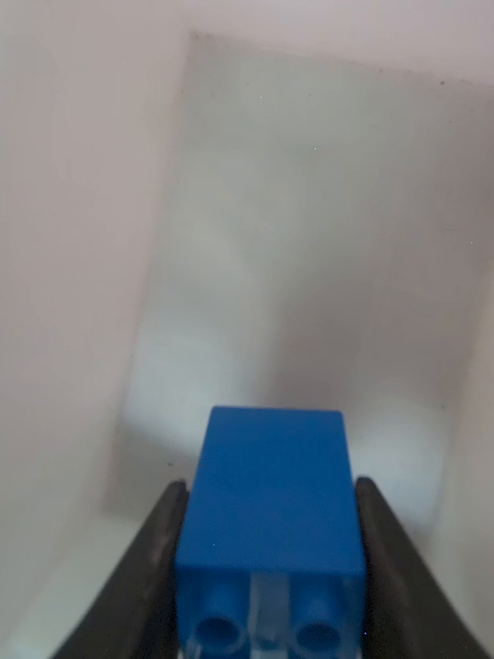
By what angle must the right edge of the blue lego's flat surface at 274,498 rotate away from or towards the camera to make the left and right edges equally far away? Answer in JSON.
{"turn": "towards", "degrees": 4}
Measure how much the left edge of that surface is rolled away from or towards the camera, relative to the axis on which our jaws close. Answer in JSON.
{"direction": "towards", "degrees": 2}
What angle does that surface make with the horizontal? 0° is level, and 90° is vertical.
75 degrees
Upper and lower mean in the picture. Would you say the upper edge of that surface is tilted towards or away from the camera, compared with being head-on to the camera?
Away
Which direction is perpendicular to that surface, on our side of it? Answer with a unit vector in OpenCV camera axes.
(0.02, -0.89, -0.45)
